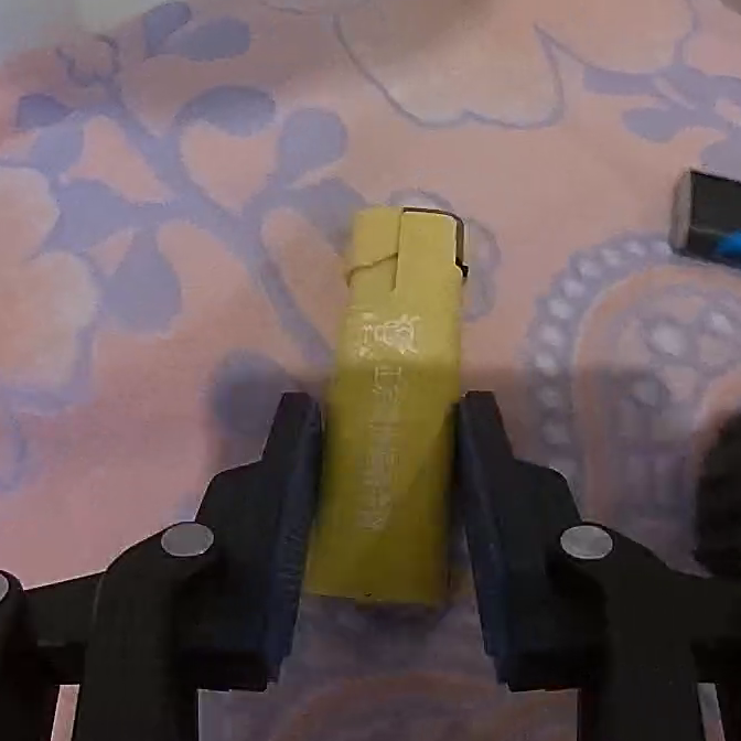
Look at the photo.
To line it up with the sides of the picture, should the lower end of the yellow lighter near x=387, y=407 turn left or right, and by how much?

Turn it right by 6 degrees.

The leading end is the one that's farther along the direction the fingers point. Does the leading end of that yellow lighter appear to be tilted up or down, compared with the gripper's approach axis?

Up.

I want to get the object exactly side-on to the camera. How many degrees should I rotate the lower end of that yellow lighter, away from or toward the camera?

Turn it away from the camera by 20 degrees.

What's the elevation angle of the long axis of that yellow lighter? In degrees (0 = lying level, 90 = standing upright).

3 degrees.

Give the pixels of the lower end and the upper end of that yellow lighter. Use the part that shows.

x=365, y=605 and x=408, y=206

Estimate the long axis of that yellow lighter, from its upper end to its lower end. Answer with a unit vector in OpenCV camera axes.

(-0.11, 0.93, -0.36)

